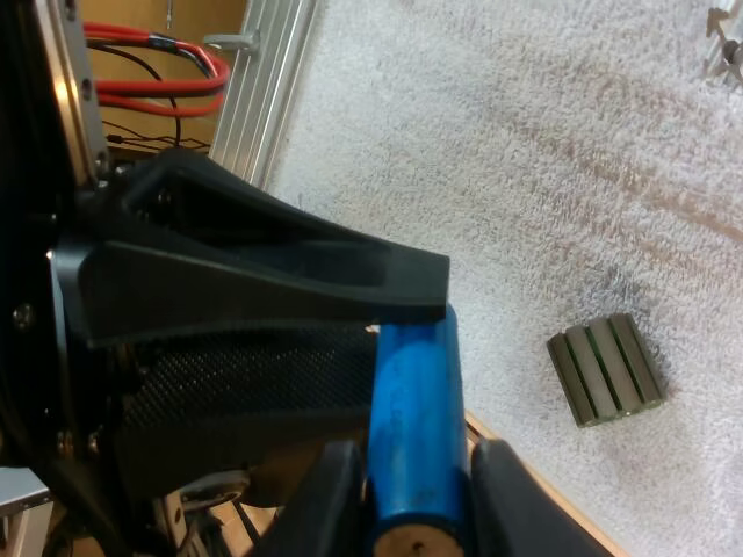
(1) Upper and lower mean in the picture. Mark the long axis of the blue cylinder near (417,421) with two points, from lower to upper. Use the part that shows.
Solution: (417,542) and (417,308)
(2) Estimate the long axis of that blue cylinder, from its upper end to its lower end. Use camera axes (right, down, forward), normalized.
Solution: [-0.06, 0.37, -0.93]
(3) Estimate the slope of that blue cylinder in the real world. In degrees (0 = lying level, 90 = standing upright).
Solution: 39 deg
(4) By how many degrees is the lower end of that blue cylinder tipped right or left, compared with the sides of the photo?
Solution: 0 deg
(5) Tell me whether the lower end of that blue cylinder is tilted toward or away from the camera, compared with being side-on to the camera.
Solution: Toward the camera
